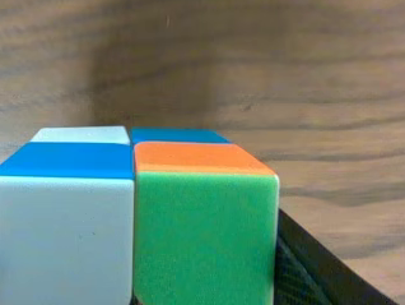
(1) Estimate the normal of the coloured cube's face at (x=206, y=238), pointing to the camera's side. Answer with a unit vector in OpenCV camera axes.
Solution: (0.23, 0.17, -0.96)
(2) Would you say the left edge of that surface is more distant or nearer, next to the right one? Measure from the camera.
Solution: Nearer.
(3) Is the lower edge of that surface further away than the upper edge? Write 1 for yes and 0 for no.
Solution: 1
